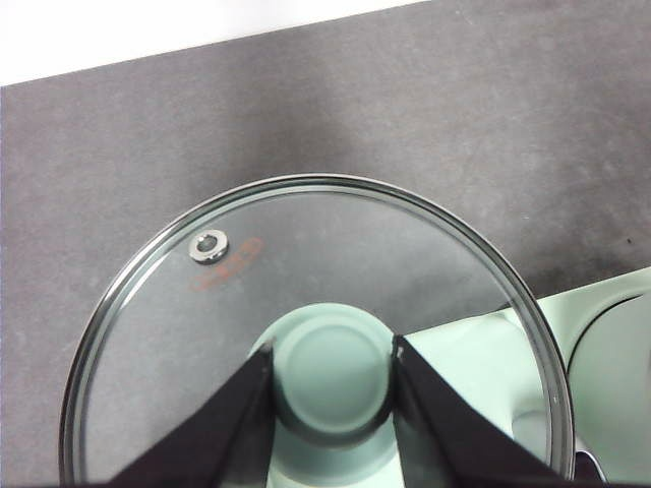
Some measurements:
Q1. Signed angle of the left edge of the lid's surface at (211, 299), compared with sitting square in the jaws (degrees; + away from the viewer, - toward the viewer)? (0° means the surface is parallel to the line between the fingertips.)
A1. -8

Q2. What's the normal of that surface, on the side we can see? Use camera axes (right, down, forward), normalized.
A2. [0.12, -0.22, -0.97]

